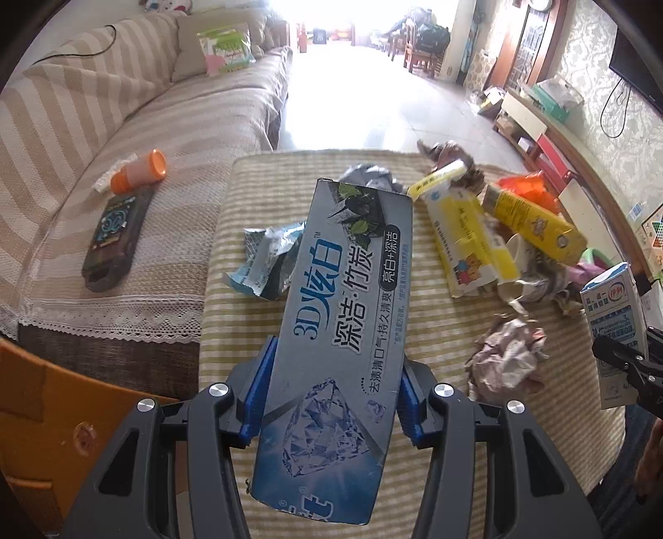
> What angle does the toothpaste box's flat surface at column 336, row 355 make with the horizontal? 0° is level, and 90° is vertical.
7 degrees
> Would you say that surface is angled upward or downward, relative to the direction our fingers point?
Up
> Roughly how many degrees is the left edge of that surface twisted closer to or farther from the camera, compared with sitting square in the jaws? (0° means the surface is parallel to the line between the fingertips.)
Closer by 2 degrees
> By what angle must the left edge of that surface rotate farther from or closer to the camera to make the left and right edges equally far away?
Turn it farther from the camera by 4 degrees
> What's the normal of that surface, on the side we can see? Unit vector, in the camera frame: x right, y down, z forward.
(0.05, -0.41, -0.91)
